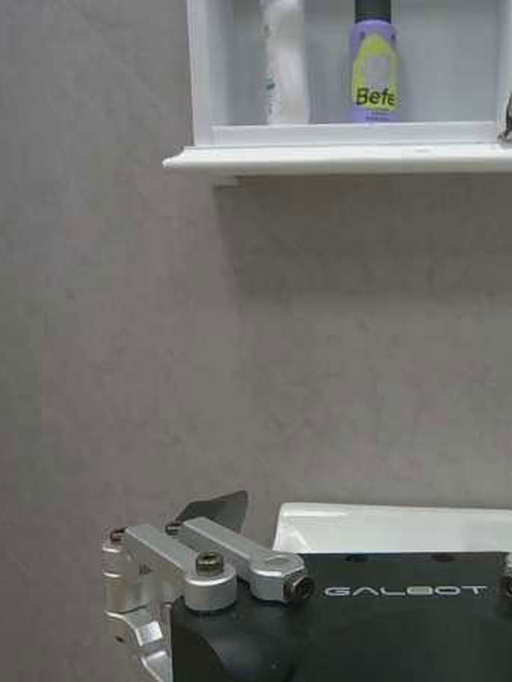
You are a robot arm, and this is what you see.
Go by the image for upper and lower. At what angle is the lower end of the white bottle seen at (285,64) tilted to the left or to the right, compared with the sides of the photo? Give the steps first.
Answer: Ends: lower (290,124); upper (281,0)
Result: Right by 4°
